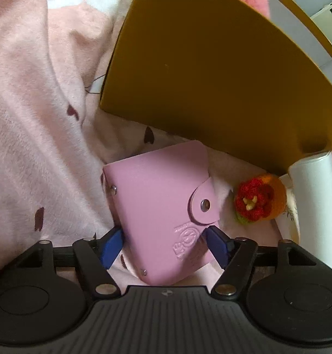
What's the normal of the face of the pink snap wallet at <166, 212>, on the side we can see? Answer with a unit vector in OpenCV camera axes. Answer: (0.38, -0.03, -0.93)
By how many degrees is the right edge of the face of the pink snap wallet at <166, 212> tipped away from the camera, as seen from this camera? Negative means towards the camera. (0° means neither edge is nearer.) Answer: 23
